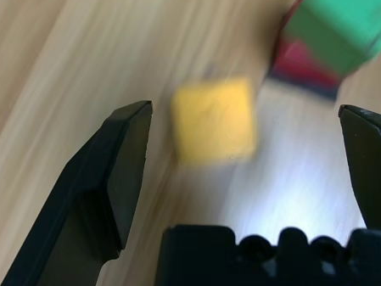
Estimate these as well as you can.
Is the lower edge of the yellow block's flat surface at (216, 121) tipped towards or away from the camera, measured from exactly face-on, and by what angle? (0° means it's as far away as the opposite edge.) 9° towards
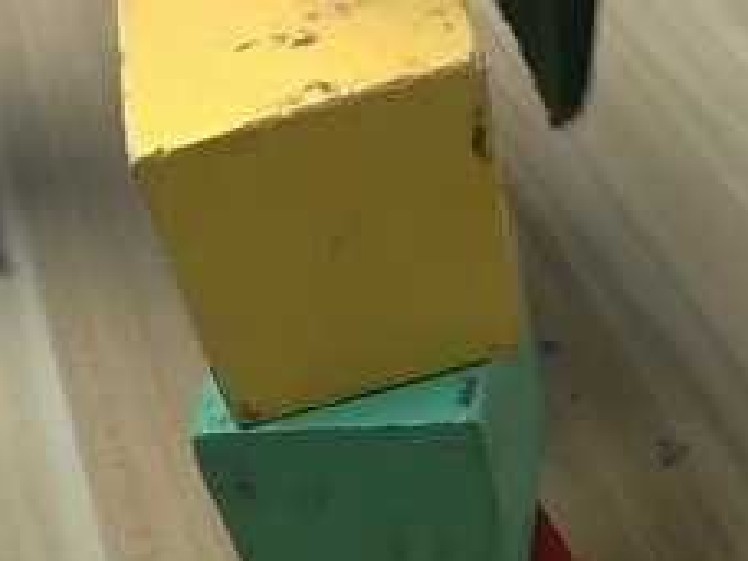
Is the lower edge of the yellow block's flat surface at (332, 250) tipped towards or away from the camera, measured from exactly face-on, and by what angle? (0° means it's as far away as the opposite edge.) 32° away
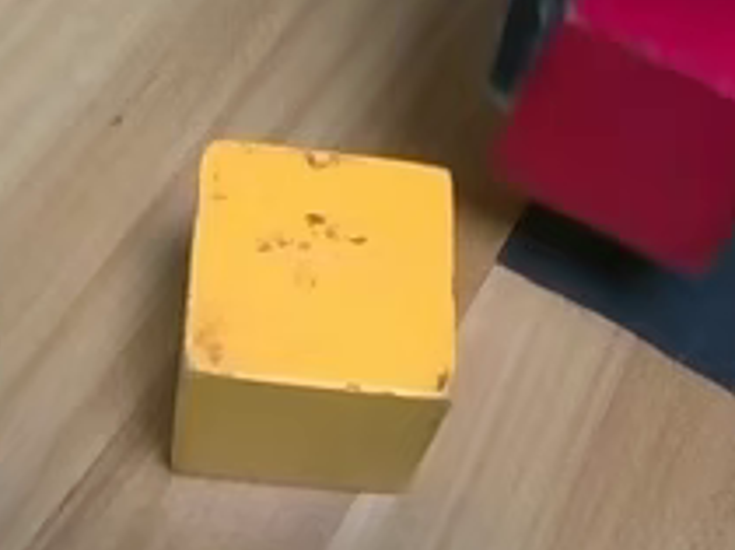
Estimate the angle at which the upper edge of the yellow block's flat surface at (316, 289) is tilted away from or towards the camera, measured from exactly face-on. 28° away
